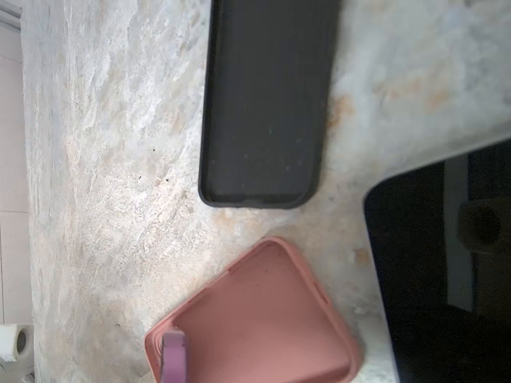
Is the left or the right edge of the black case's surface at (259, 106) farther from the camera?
Left.
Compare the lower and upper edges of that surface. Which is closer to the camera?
Lower.
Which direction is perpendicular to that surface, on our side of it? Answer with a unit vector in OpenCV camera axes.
x=-0.53, y=-0.11, z=-0.84
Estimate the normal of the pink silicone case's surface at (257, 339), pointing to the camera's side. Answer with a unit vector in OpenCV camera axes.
x=-0.51, y=-0.15, z=-0.85
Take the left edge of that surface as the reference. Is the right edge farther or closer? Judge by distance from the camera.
Closer.
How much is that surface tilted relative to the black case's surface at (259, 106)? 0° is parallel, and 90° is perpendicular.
2 deg.
